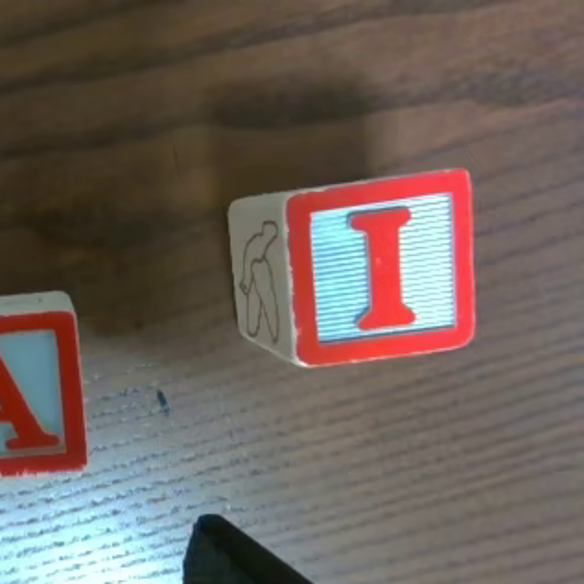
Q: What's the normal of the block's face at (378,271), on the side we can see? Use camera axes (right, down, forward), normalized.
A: x=0.37, y=0.10, z=-0.92
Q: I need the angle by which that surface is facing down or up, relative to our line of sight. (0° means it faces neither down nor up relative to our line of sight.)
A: down by 5 degrees
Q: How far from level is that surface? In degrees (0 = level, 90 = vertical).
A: 1 degree
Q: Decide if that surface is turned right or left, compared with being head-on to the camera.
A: right
